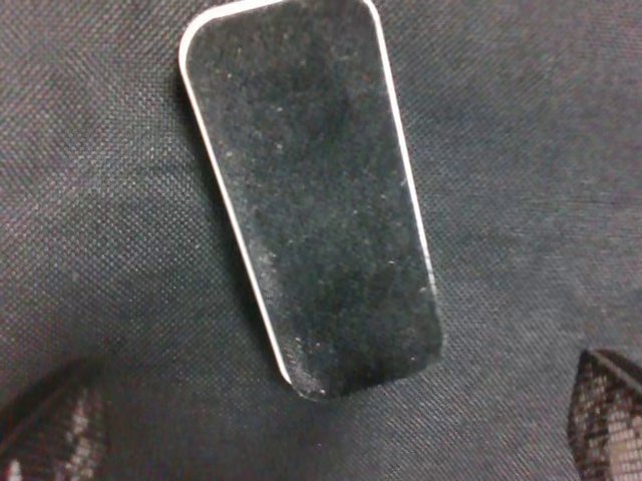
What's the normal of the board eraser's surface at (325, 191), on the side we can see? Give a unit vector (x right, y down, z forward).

x=0.14, y=0.32, z=-0.94

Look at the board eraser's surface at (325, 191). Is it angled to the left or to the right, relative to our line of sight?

To the right.

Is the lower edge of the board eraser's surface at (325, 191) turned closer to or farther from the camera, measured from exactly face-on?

Farther from the camera.

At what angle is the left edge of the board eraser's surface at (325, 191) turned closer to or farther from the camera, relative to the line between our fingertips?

8 deg closer to the camera.

